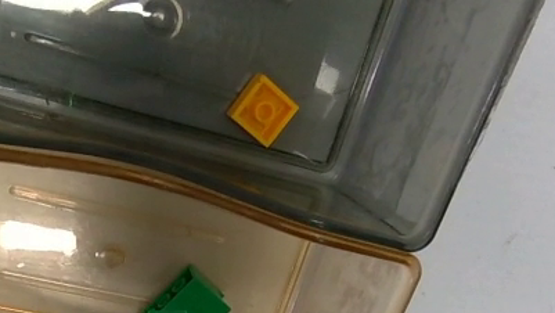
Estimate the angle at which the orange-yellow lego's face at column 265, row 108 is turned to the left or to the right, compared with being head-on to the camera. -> to the right by 11°
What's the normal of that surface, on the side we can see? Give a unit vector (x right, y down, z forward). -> x=0.21, y=0.12, z=-0.97
